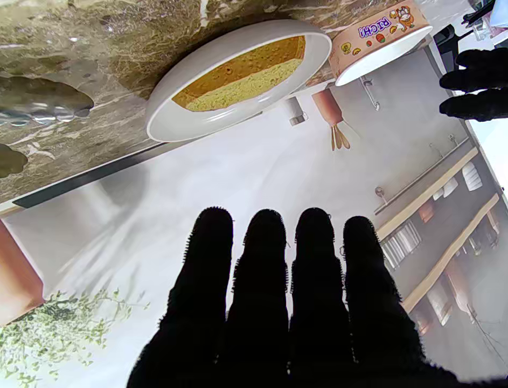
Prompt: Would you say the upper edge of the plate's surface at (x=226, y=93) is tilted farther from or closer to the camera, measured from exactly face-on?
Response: closer to the camera

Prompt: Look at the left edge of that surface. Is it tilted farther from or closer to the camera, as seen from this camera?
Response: closer to the camera

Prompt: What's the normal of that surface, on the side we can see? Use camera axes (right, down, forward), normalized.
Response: x=0.47, y=0.88, z=0.05

